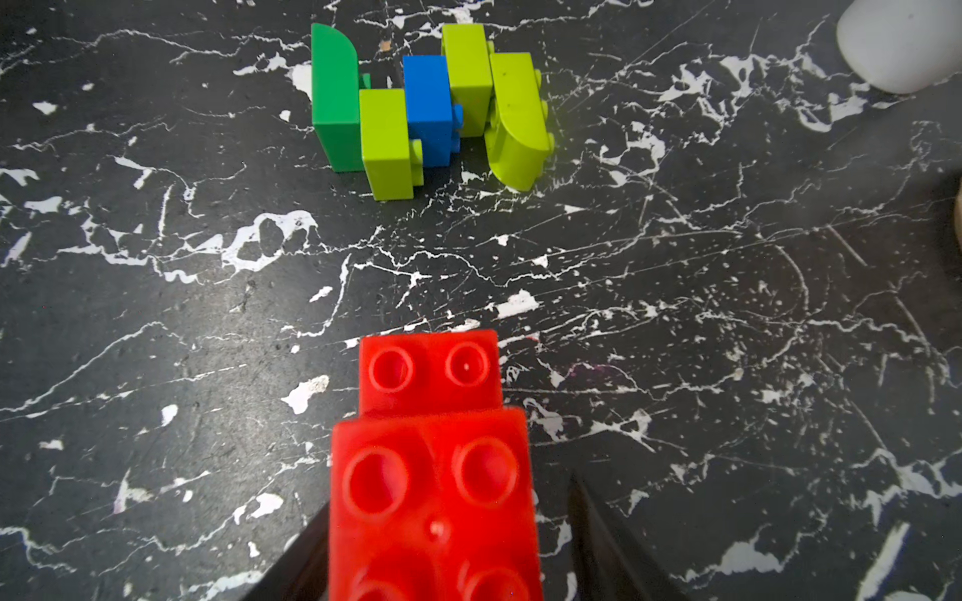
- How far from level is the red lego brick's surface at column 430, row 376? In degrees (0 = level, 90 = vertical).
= 1 degree.
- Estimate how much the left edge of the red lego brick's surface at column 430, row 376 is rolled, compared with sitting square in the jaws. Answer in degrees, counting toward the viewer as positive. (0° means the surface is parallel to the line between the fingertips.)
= 5
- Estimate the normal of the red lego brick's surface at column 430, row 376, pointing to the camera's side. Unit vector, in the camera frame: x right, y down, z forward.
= x=0.12, y=-0.24, z=-0.96
